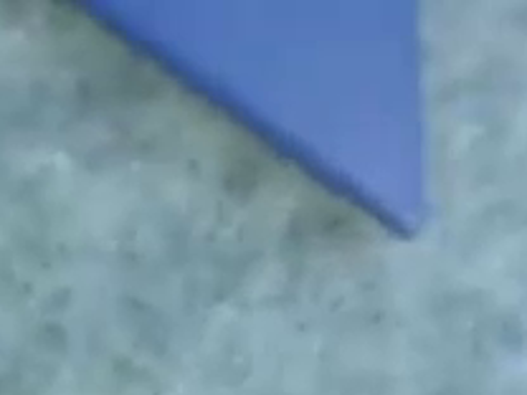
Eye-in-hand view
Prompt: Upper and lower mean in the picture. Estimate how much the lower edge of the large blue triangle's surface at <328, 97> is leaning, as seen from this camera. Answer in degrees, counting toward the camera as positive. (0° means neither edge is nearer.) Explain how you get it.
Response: Normal (right, down, forward): x=0.24, y=0.16, z=-0.96
Result: -5

